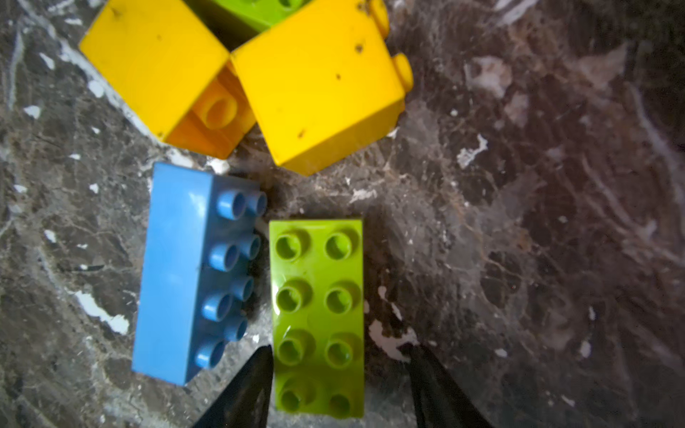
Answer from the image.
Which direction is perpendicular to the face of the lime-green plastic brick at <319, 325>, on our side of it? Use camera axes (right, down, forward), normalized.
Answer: (-0.10, 0.02, -0.99)
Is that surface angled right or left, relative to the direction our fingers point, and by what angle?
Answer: Left by 8°
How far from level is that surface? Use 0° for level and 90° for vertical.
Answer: 2°
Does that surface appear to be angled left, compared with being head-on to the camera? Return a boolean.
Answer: True
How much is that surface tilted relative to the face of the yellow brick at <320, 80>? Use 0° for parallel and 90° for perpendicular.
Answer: 2°
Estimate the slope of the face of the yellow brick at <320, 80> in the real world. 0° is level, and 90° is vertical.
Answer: 1°
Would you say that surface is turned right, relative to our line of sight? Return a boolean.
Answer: False
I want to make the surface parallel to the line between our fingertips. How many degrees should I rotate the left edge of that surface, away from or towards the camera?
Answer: Turn it towards the camera by 7°
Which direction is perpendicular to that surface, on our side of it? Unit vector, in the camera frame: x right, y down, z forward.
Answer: (-0.11, 0.05, -0.99)
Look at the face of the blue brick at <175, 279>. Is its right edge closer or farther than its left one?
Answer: Closer
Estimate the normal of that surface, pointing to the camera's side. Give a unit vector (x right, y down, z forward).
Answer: (-0.11, 0.04, -0.99)
